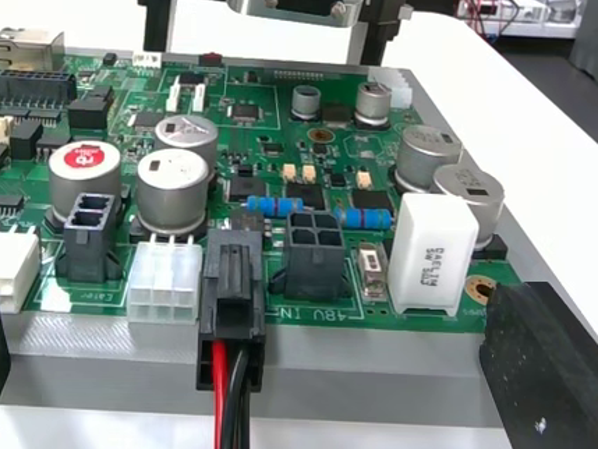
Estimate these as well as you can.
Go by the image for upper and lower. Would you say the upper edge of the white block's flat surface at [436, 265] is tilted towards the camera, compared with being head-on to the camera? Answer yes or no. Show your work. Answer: Normal (right, down, forward): (0.05, 0.57, -0.82)
Result: Yes
